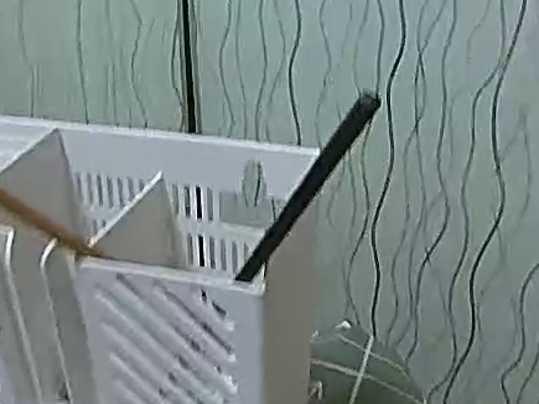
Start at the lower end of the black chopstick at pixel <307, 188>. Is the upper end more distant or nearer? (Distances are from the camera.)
Nearer.
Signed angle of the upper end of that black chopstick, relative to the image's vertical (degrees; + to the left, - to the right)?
-35
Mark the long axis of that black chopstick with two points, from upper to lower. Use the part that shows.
<375, 94> and <240, 283>
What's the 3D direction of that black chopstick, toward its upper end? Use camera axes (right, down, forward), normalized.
x=0.40, y=-0.60, z=-0.70
